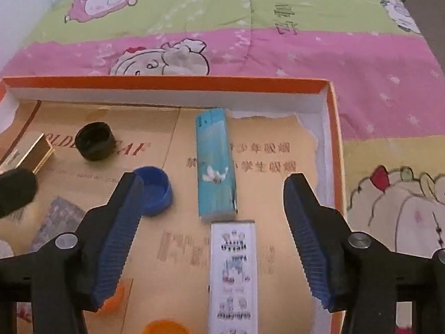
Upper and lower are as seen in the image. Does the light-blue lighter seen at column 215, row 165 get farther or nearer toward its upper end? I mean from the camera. Farther.
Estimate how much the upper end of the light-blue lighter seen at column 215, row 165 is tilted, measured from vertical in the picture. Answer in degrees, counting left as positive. 5
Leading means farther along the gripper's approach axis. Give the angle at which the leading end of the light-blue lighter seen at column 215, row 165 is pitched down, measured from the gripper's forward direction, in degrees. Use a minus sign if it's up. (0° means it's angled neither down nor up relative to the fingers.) -32
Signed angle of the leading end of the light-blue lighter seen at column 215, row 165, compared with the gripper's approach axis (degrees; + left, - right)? 5
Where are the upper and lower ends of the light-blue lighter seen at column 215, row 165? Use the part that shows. column 210, row 108 and column 220, row 221
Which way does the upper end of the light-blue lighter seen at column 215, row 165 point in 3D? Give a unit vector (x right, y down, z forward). (-0.09, -0.85, 0.51)
